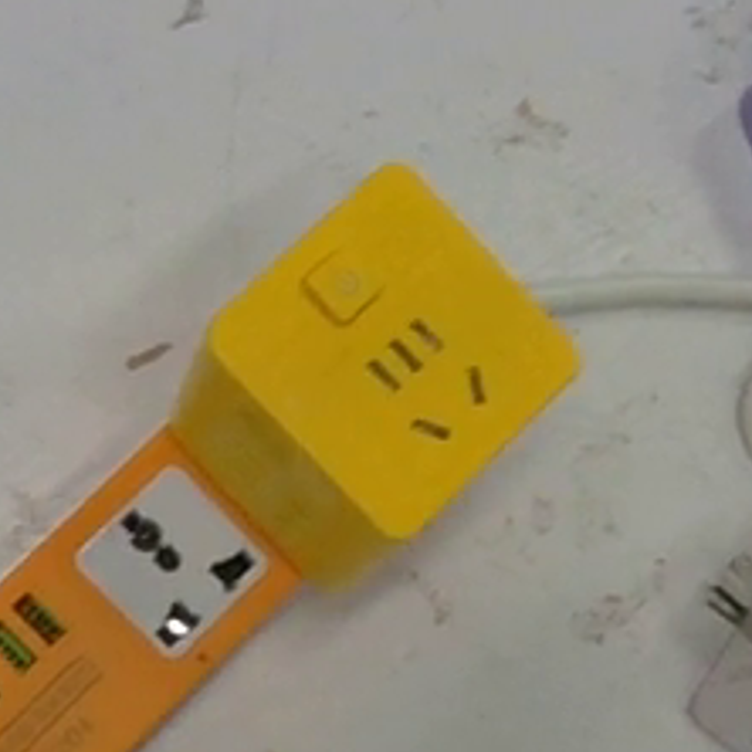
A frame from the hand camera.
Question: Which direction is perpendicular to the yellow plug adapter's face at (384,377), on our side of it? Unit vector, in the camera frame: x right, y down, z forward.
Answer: [0.25, -0.31, -0.92]

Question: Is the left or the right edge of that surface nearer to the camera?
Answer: Left

